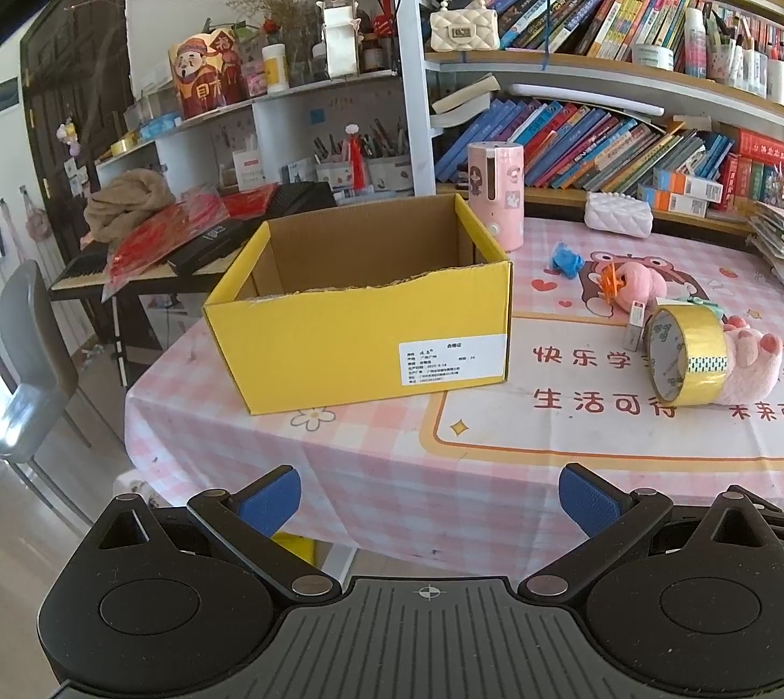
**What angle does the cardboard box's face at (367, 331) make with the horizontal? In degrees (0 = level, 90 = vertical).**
90 deg.

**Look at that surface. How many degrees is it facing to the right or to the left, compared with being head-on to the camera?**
Right by 3 deg.

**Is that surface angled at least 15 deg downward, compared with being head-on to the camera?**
Yep.

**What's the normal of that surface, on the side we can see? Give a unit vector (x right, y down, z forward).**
(0.09, 0.58, -0.81)

